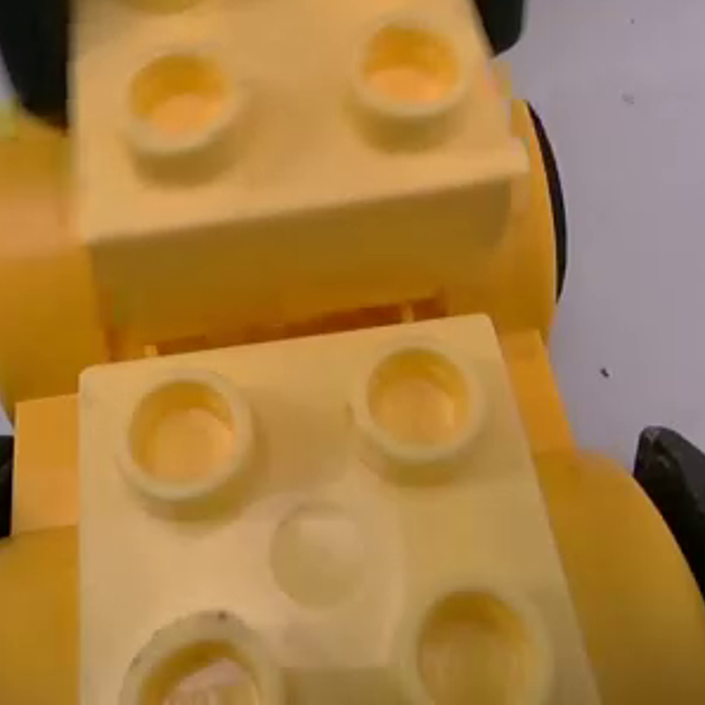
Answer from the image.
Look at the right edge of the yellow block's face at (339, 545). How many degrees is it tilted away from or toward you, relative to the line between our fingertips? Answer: 1 degree away from me
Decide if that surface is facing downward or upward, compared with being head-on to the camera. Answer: upward
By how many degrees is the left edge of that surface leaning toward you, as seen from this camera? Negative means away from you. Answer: 1
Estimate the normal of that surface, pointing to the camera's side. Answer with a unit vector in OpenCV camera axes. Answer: (0.02, -0.38, -0.92)
